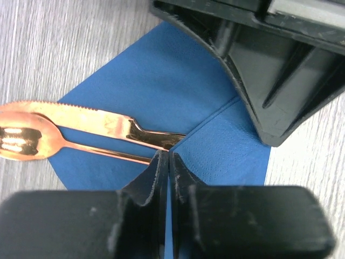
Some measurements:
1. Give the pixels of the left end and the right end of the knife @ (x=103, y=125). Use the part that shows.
(x=2, y=98) and (x=182, y=145)
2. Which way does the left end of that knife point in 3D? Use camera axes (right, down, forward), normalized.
(-0.97, -0.25, 0.07)
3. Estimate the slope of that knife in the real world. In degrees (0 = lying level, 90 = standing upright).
1 degree
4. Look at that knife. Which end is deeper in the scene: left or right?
left
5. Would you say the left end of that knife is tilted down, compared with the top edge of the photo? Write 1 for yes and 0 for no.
0
